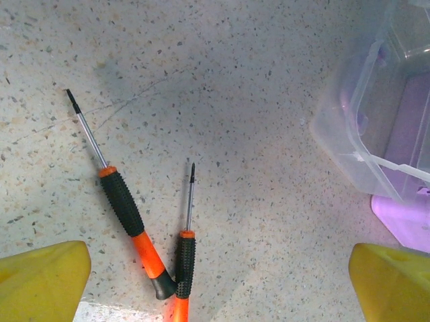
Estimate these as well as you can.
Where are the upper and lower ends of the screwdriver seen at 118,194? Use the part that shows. 68,89 and 169,297
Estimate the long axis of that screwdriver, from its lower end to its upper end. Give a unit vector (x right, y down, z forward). [-0.37, -0.91, -0.17]
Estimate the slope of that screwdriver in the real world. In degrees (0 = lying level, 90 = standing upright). 3 degrees
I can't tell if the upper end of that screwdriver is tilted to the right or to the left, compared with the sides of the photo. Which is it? to the left
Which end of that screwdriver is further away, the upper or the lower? the lower end
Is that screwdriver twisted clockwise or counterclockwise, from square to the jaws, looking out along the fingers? counterclockwise
